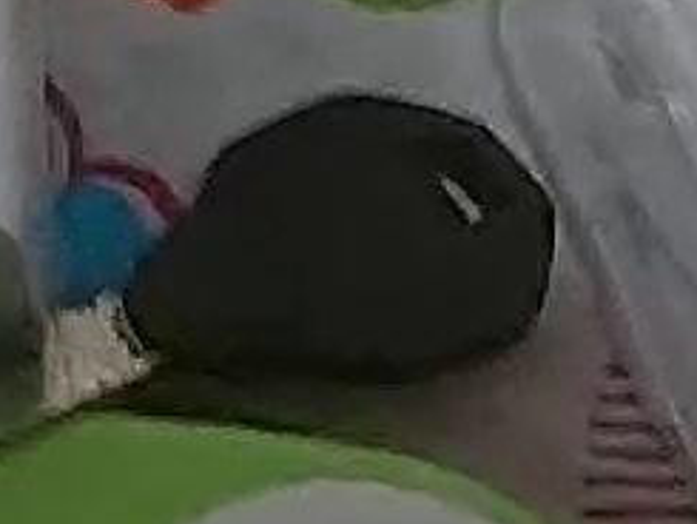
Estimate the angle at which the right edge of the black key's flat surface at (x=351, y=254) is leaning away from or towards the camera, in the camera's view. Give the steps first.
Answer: Normal (right, down, forward): [0.06, -0.59, -0.81]
Result: 5° away
